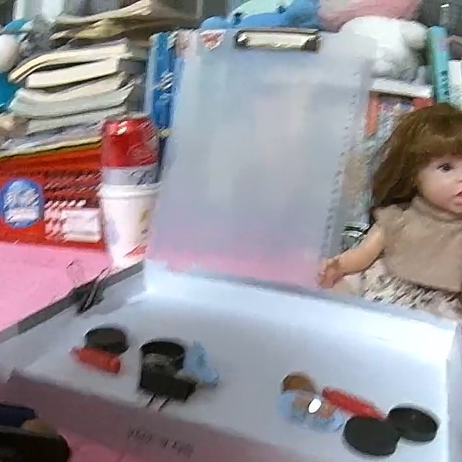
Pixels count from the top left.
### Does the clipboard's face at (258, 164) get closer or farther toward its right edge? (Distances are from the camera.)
Closer

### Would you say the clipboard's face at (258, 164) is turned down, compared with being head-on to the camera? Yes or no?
No

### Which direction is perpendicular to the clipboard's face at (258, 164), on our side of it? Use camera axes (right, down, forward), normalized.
x=-0.38, y=-0.15, z=-0.91

